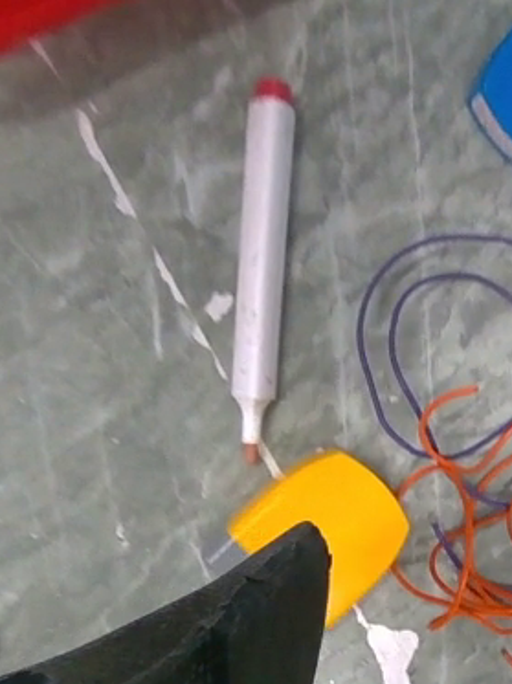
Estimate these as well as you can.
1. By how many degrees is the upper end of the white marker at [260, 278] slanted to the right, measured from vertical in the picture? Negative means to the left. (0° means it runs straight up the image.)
4
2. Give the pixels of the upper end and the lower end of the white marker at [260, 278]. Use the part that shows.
[273, 79] and [248, 463]
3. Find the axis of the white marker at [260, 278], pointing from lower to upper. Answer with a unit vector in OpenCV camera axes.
x=0.08, y=-1.00, z=0.02
